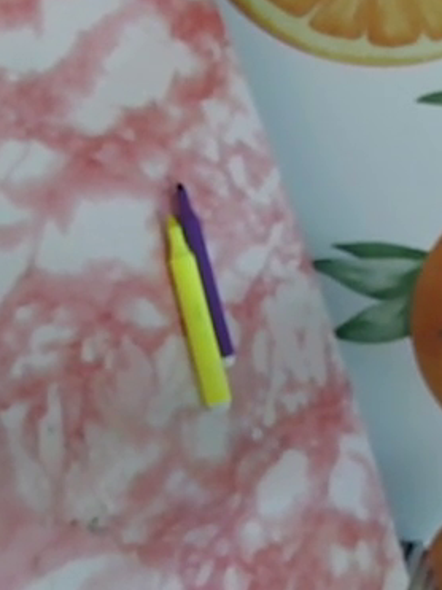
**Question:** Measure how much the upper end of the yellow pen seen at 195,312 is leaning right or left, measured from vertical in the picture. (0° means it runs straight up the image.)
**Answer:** left by 15 degrees

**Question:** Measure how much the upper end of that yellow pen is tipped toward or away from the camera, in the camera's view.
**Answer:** away by 2 degrees

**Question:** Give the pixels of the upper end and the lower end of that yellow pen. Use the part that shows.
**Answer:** 170,218 and 220,407

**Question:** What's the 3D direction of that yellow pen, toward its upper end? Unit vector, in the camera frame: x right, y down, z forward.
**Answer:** [-0.25, -0.97, 0.05]

